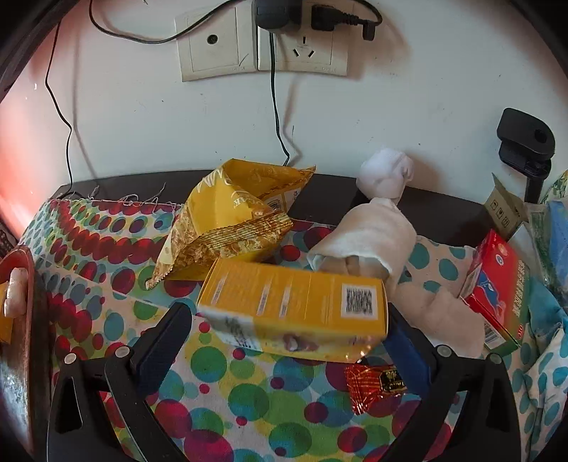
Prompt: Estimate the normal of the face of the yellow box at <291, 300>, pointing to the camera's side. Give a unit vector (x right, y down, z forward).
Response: (-0.03, -0.69, -0.72)

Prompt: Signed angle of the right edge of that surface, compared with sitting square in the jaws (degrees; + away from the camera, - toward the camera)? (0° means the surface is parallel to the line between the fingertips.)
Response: -2

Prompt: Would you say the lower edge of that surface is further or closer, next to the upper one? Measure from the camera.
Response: closer

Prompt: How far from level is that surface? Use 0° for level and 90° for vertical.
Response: 2 degrees

